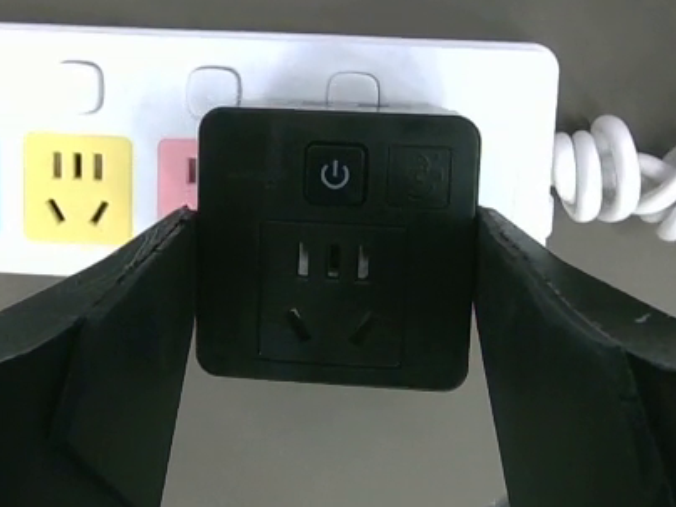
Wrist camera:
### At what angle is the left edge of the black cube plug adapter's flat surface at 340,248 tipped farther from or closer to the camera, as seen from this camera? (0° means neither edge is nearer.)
farther from the camera by 1°

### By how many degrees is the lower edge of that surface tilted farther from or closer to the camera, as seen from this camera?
farther from the camera by 13°

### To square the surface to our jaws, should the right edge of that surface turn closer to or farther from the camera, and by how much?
turn it farther from the camera by 1°

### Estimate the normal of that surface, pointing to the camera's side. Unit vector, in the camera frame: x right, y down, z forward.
[-0.03, 0.23, -0.97]

